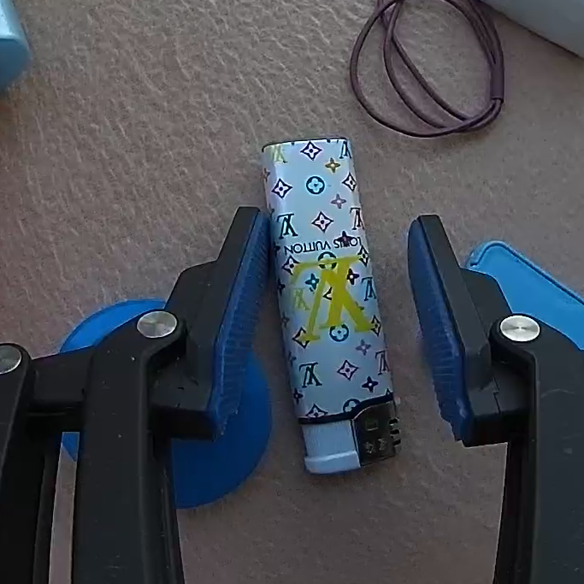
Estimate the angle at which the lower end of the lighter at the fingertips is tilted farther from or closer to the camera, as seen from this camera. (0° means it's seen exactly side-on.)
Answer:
Closer by 1°.
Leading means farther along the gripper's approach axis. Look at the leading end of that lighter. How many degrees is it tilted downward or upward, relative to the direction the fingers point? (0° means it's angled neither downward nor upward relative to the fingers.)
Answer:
Up by 50°.
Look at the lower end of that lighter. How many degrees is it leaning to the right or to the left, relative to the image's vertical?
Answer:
Right by 9°.
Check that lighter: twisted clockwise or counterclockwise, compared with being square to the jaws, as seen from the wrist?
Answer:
CCW.
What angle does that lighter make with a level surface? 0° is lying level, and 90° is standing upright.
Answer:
1°.
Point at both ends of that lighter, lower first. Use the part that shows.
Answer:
[354, 469] and [303, 139]
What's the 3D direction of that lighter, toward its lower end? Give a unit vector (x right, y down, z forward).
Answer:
[0.13, 0.99, -0.05]
